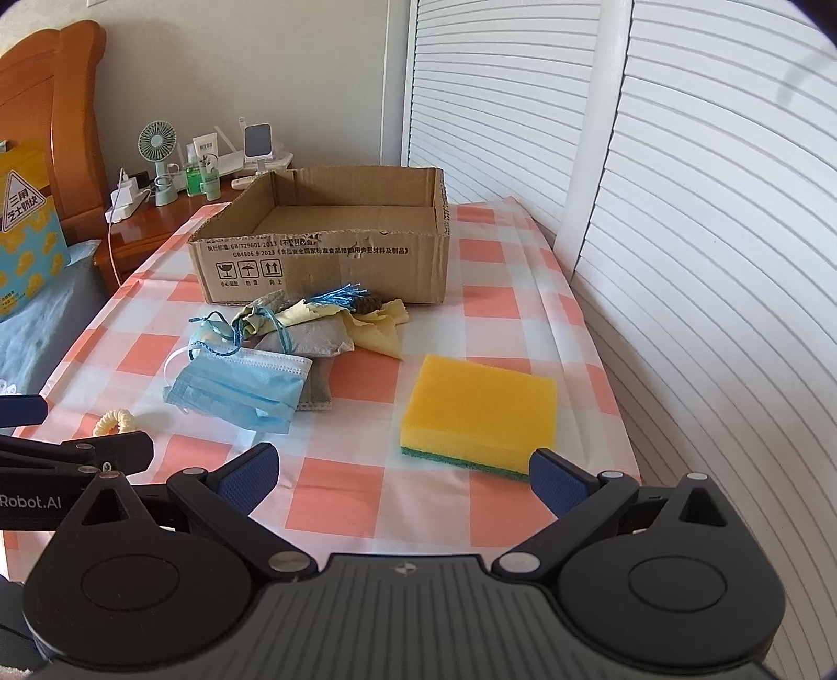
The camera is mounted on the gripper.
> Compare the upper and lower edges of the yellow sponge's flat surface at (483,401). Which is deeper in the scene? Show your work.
Normal (right, down, forward): (0.03, -0.75, -0.66)
Result: upper
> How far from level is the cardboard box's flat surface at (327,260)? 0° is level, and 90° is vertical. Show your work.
Normal (right, down, forward): (0.00, 0.65, -0.76)
Up: (0.04, -0.76, -0.65)
Result: 90°
